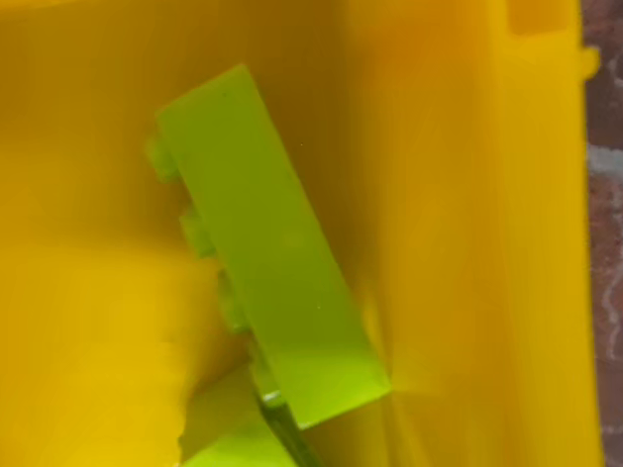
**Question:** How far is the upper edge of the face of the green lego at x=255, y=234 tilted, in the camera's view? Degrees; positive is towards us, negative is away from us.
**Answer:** 7

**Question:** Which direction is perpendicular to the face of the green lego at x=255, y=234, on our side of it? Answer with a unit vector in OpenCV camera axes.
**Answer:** (0.11, 0.12, -0.99)

